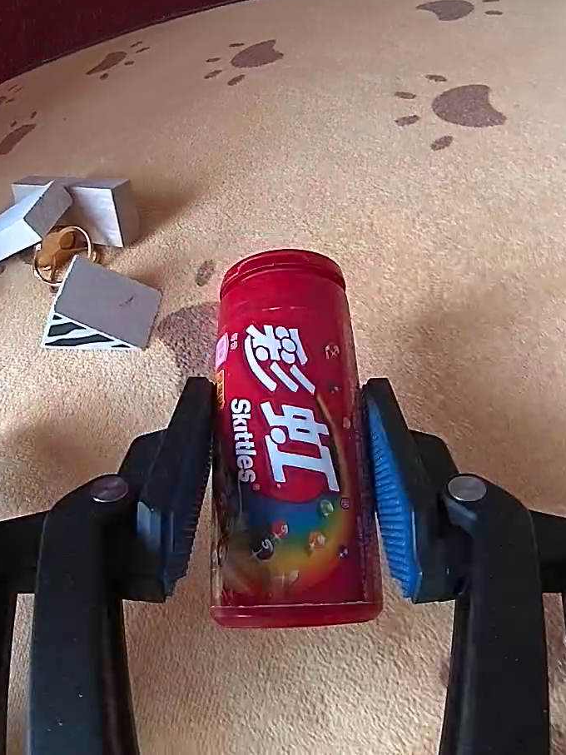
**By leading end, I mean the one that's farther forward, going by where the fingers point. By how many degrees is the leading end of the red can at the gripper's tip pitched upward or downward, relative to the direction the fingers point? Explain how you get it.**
Ends: upper (x=278, y=250); lower (x=292, y=626)
Axis, lower to upper (right, down, forward): x=-0.03, y=-0.91, z=0.42
Fingers: x=0.01, y=-0.47, z=0.88
Result: upward by 37°

